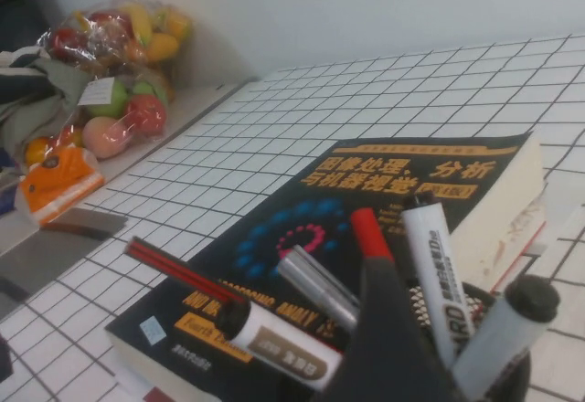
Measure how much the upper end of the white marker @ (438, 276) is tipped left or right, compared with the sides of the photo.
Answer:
16 deg left
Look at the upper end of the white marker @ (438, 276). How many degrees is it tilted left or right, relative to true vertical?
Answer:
4 deg right
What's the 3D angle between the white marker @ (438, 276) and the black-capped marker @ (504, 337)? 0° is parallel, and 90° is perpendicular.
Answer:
53 deg
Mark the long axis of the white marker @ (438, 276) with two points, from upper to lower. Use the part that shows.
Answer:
(415, 194) and (463, 365)
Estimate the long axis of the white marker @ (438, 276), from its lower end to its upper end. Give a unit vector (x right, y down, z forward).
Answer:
[-0.23, -0.97, 0.12]
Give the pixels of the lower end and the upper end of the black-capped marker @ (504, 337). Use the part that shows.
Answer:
(461, 393) and (547, 281)
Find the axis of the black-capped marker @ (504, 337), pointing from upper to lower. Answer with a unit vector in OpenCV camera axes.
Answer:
[-0.24, 0.76, 0.60]
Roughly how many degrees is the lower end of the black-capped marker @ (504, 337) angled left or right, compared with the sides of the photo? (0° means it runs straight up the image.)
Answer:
37 deg left
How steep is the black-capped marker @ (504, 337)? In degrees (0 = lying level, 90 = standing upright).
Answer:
53 deg
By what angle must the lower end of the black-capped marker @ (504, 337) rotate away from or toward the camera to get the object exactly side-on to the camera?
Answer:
Turn it 40 deg toward the camera
